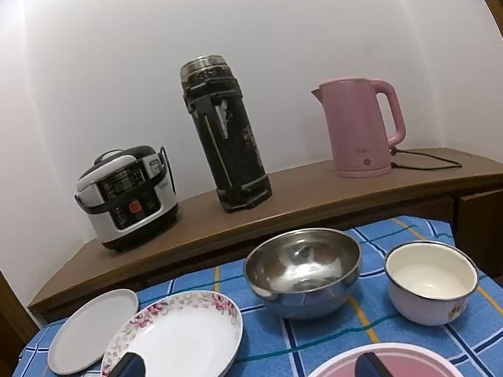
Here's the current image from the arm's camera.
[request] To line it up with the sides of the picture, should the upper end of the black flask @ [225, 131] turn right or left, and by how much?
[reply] Turn it right by 18 deg.
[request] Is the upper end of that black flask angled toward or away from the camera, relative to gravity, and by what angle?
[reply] 0 deg.
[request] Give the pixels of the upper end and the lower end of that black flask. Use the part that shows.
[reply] [200, 56] and [250, 208]
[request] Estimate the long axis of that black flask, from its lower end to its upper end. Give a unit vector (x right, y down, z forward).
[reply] (-0.27, -0.94, -0.20)
